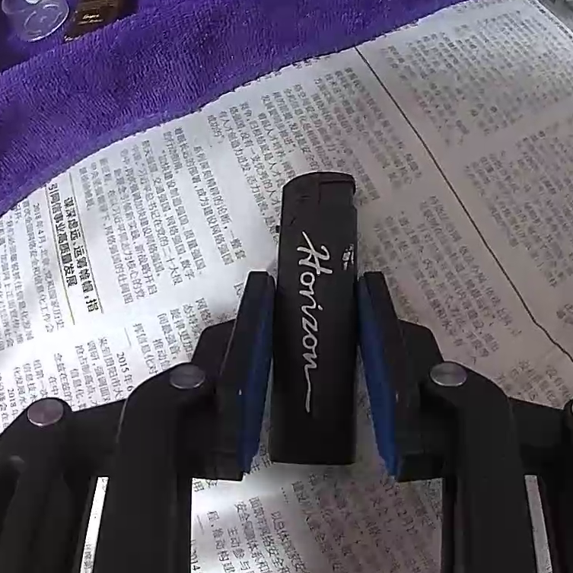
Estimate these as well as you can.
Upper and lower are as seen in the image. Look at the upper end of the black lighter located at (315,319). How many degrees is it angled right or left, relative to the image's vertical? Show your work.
Ends: upper (319,171); lower (311,465)
Result: right by 2°
